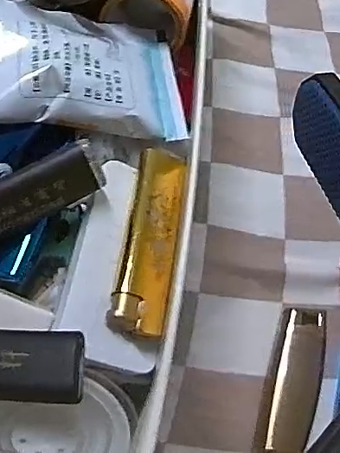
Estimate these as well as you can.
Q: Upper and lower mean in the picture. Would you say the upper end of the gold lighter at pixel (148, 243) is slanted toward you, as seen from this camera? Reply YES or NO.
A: NO
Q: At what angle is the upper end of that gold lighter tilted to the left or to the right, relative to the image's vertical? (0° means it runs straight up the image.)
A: 10 degrees right
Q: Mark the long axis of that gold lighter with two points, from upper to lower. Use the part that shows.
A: (163, 148) and (130, 335)
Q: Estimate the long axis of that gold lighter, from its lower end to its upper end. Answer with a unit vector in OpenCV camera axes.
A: [0.10, -0.87, 0.48]
